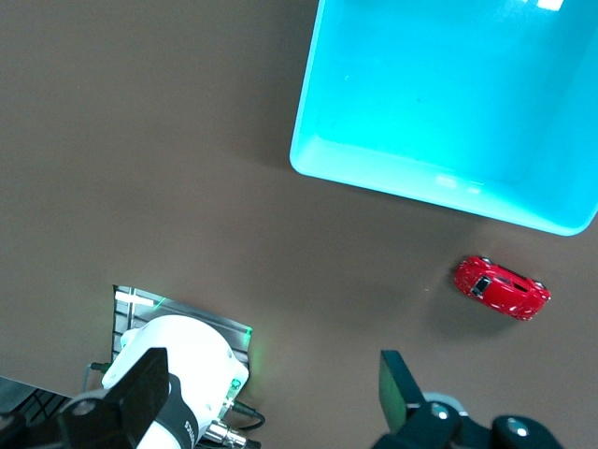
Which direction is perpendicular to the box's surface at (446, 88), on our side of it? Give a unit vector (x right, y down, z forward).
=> x=-0.13, y=0.39, z=-0.91
